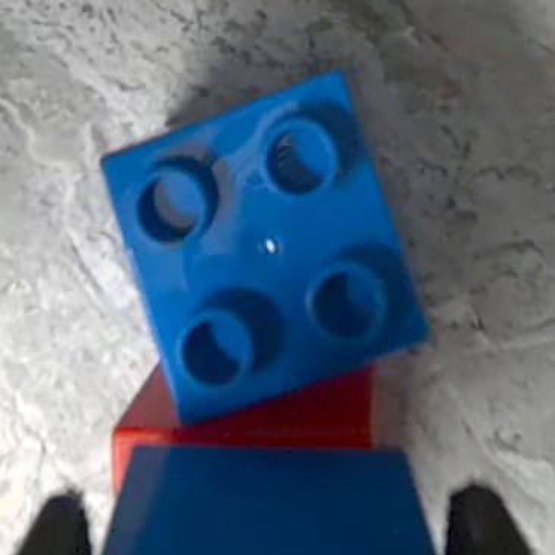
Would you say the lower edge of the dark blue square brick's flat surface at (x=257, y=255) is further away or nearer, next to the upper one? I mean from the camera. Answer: further away
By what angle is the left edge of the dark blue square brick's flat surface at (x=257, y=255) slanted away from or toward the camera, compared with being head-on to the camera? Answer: away by 5 degrees
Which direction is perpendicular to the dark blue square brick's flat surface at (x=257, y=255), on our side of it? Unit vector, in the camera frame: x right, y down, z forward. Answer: (-0.06, 0.20, -0.98)
